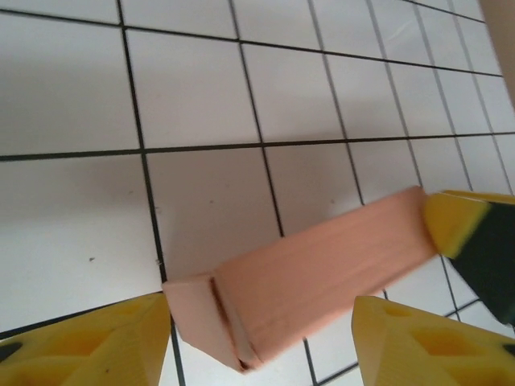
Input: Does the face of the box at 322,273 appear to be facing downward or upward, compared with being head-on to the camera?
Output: Upward.
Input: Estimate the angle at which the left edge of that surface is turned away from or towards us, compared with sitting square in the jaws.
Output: Towards us by 20 deg.
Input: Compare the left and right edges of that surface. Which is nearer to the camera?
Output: The left edge.
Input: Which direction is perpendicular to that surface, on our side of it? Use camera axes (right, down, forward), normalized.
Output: (0.35, -0.46, -0.82)
